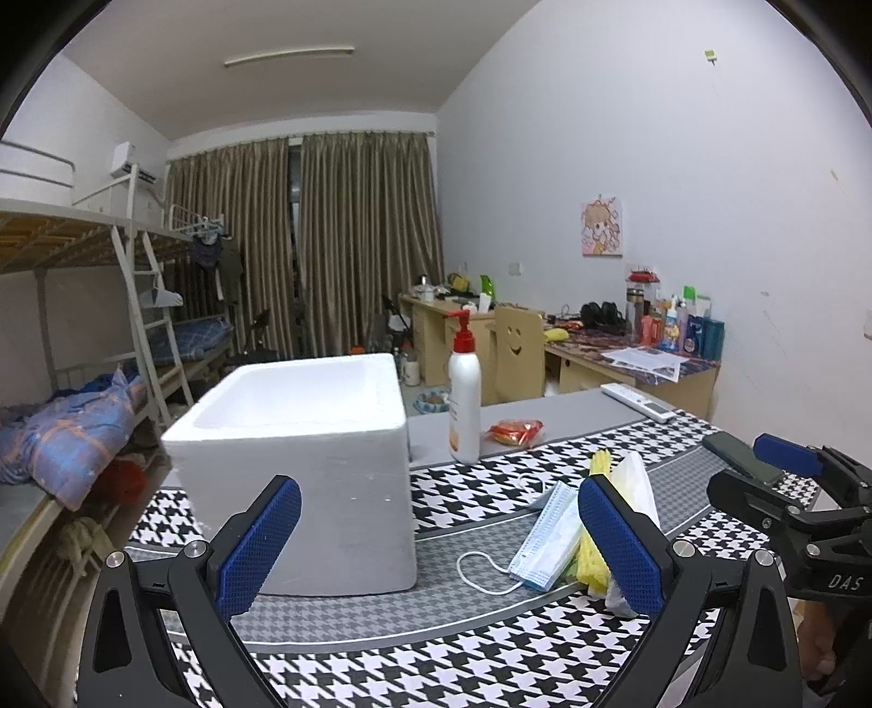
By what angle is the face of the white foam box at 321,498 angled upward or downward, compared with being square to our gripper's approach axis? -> down by 3 degrees
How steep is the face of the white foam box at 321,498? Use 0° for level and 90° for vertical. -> 90 degrees
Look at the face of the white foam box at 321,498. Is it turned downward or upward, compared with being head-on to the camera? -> down
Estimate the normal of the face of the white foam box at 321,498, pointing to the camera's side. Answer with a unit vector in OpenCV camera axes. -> x=0.17, y=0.24, z=-0.96
